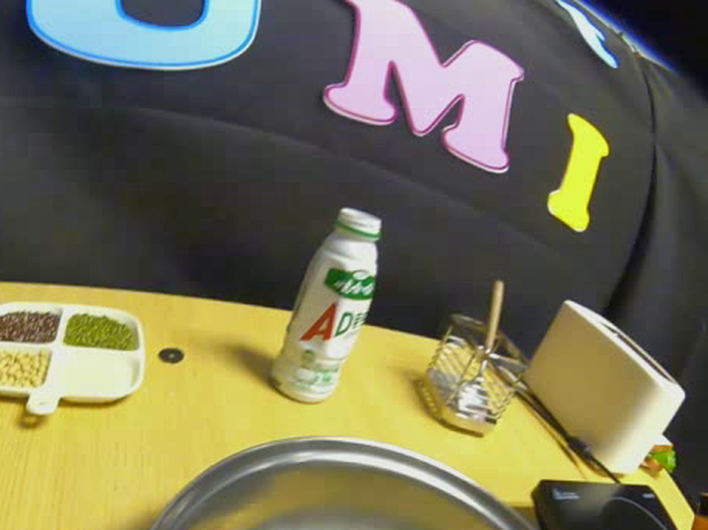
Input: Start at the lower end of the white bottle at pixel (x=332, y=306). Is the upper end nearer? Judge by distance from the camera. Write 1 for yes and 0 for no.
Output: 1
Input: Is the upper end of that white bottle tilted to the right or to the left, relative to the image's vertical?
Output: right
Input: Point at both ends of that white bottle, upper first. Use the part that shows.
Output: (x=362, y=211) and (x=296, y=399)
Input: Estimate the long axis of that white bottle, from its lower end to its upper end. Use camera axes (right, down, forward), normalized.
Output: (0.31, -0.94, -0.12)
